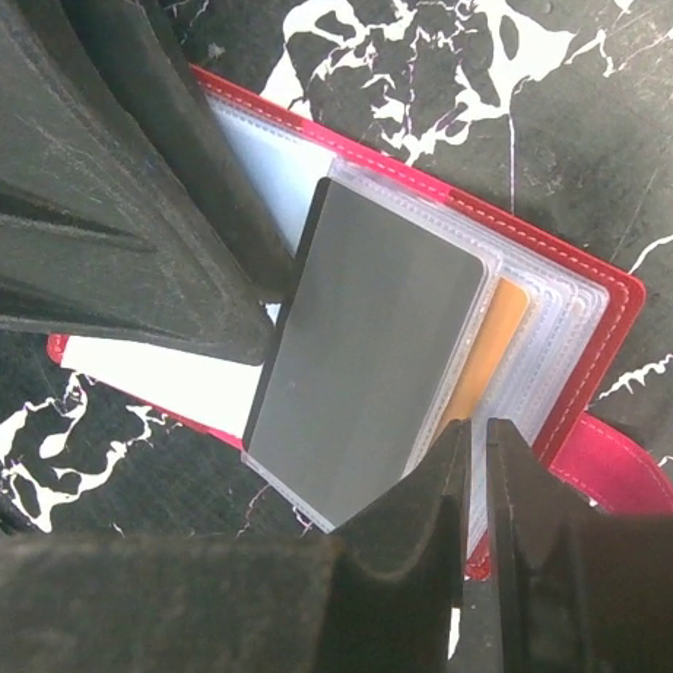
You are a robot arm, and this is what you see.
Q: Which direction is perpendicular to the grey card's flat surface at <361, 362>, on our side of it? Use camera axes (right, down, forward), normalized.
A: [-0.62, 0.12, -0.78]
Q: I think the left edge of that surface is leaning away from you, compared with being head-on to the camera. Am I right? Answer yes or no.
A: yes
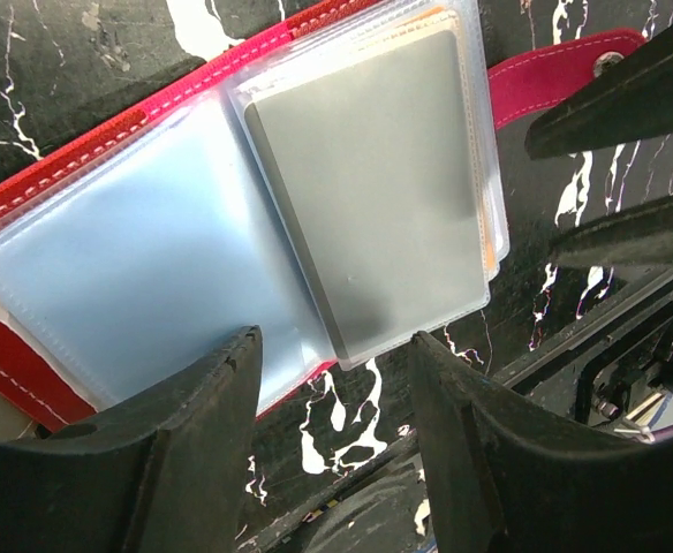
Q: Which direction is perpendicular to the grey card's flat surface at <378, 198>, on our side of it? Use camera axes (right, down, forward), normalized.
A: [0.29, 0.48, -0.83]
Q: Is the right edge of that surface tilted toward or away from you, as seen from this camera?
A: away from me
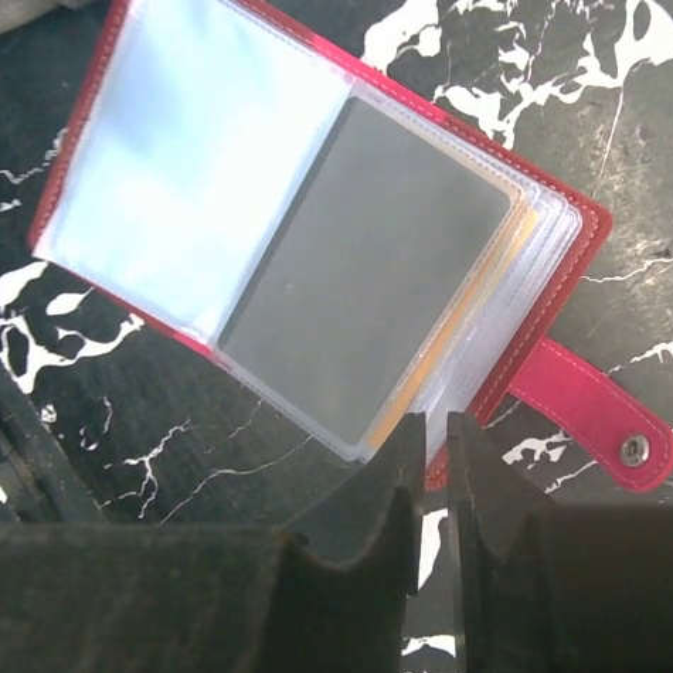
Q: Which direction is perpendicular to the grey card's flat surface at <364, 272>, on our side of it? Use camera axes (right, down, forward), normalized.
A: [-0.39, 0.14, -0.91]
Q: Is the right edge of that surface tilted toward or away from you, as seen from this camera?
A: toward me
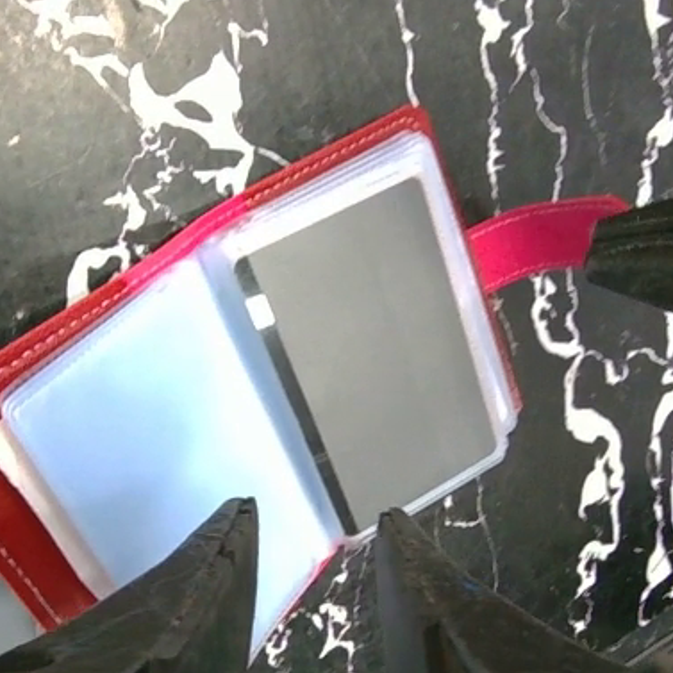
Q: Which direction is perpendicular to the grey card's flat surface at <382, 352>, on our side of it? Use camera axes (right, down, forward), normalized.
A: [0.43, 0.19, -0.88]
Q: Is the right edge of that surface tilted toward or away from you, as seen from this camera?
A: away from me
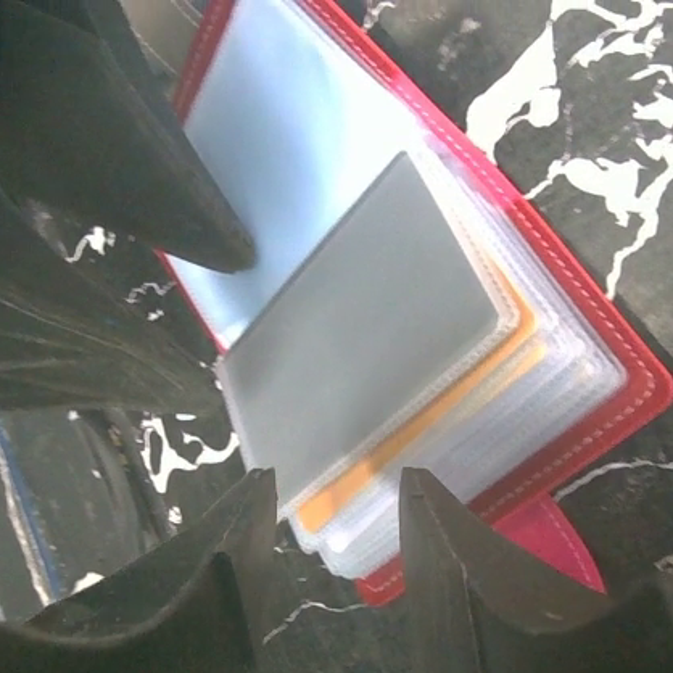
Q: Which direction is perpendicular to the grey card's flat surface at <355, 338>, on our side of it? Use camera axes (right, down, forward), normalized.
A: [-0.71, -0.03, -0.71]
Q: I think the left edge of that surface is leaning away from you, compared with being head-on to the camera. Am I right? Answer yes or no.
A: yes
